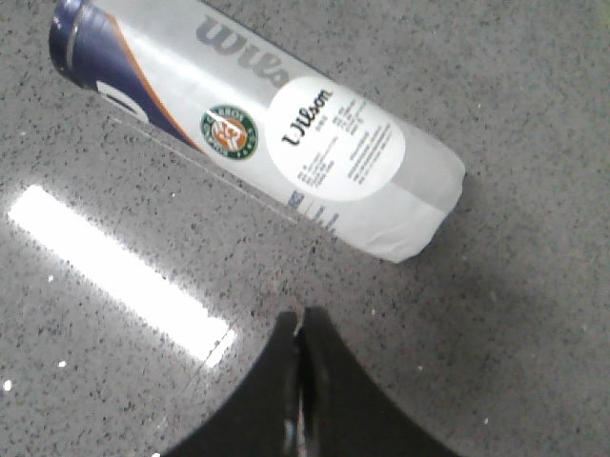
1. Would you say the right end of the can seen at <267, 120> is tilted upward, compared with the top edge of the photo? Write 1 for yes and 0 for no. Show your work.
Ends: right <446, 220>; left <58, 3>
Result: 0
